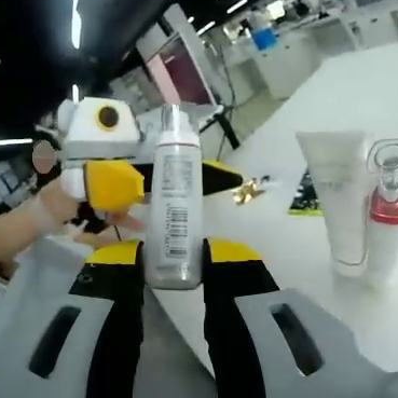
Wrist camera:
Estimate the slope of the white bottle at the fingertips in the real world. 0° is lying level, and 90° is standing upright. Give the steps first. Ends: lower 173,290; upper 179,104
Axis, upper to lower (right, down, forward): [0.02, 0.94, -0.33]
Up: [-0.48, -0.73, -0.49]
Result: 32°
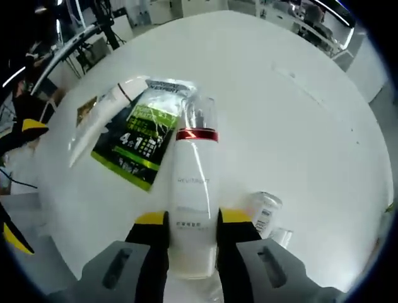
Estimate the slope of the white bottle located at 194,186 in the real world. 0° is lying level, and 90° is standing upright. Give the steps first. Ends: upper 195,93; lower 193,278
Axis, lower to upper (right, down, forward): [0.00, -0.92, 0.38]
Up: [-0.05, -0.33, -0.94]
Result: 3°
